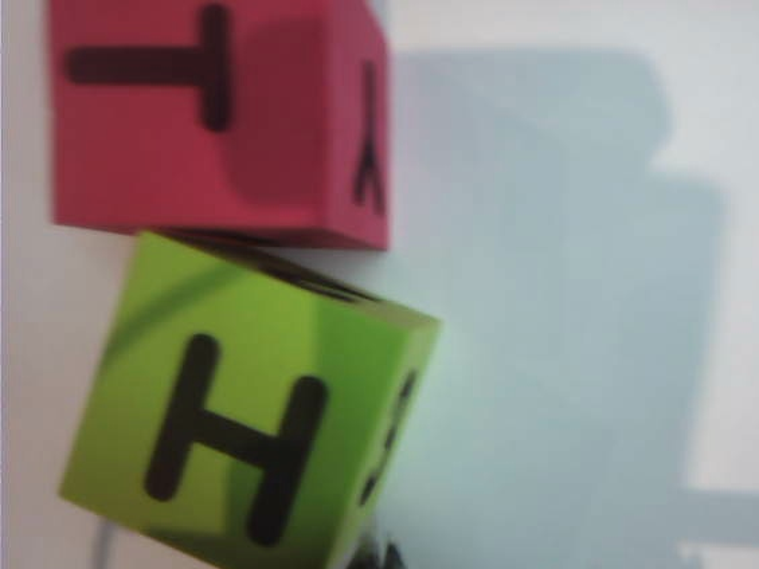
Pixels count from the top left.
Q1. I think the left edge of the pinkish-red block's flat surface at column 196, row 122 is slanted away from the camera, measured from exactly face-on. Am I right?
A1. Yep.

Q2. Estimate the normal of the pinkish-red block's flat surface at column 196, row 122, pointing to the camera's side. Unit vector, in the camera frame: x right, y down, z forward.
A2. (-0.20, 0.01, -0.98)

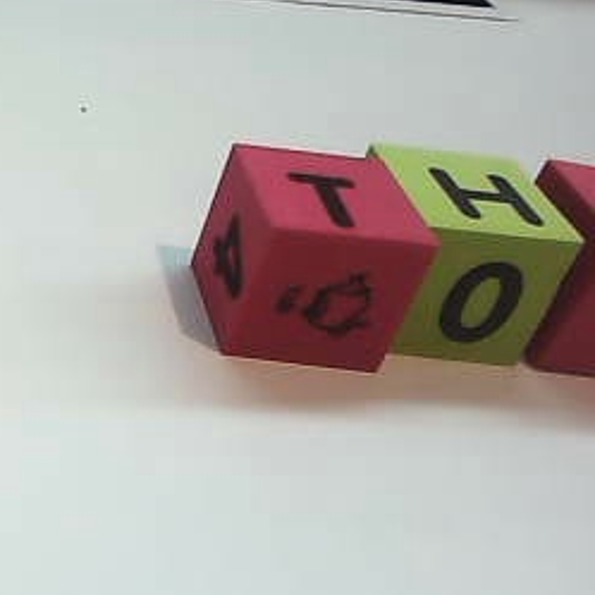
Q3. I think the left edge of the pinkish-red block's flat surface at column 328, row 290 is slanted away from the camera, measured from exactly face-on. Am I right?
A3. Nope.

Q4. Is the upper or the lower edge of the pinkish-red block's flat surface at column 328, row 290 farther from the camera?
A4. The lower edge.

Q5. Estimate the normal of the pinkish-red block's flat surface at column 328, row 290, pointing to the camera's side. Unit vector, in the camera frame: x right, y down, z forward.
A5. (0.24, 0.59, -0.77)

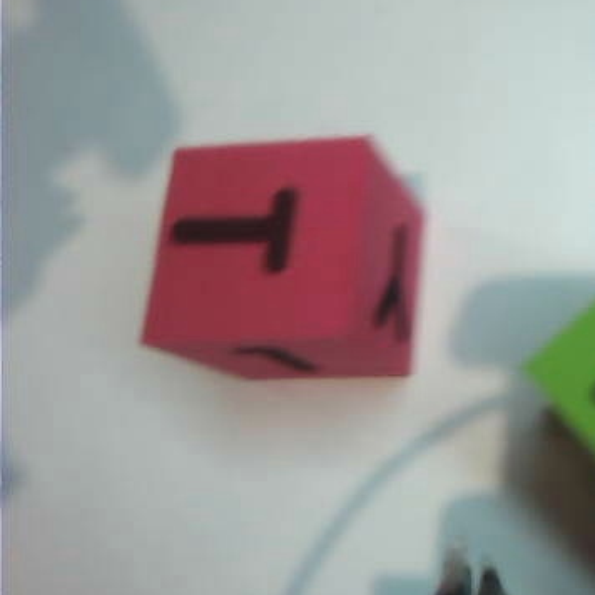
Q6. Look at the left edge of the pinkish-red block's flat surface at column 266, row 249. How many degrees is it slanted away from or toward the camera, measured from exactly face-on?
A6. Away from the camera by 28 deg.

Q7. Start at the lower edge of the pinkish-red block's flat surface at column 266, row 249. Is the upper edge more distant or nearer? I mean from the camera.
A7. More distant.

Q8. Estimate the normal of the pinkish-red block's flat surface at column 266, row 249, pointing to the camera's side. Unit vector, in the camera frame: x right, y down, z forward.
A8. (-0.42, -0.23, -0.88)

